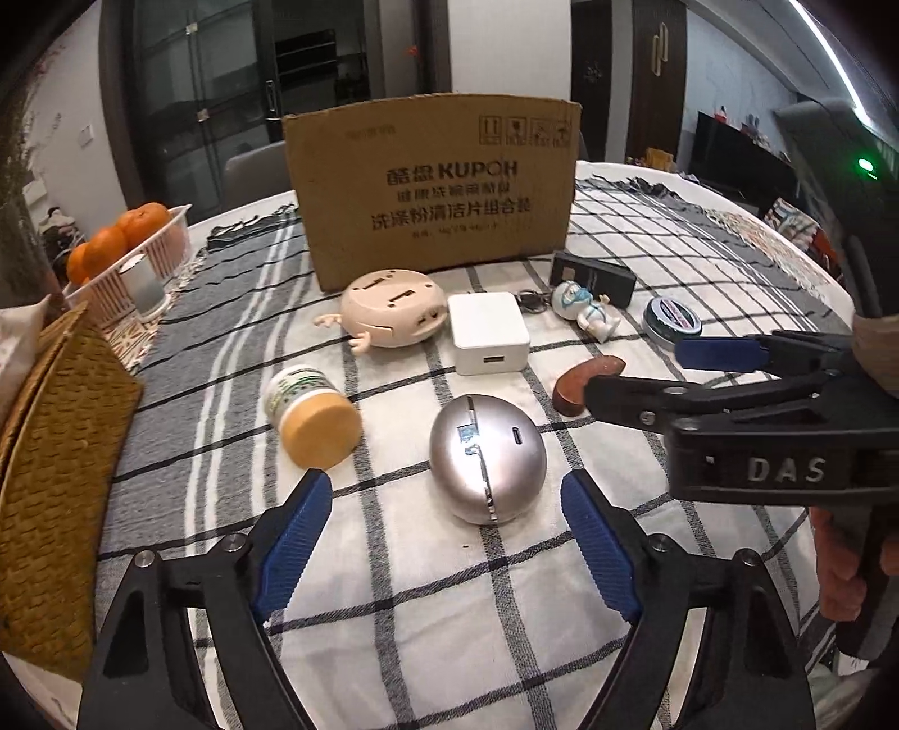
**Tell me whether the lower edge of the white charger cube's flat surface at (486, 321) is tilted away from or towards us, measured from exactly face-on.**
towards us

